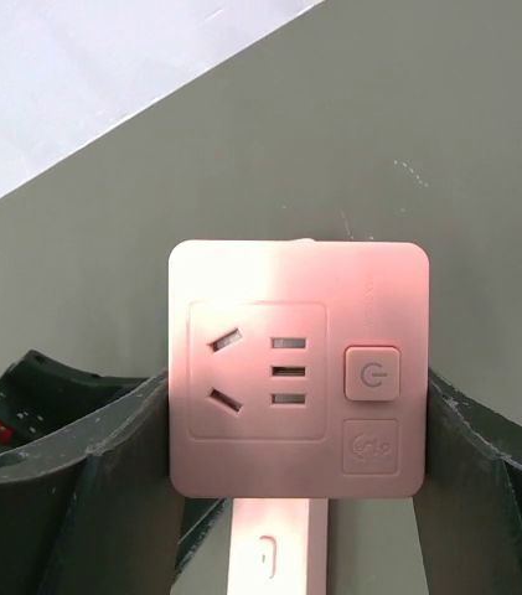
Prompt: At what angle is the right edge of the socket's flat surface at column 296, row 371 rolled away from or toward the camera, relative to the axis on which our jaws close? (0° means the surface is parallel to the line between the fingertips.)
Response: 1 deg away from the camera.

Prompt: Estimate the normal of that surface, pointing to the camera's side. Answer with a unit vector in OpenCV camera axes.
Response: (-0.08, -0.05, -1.00)

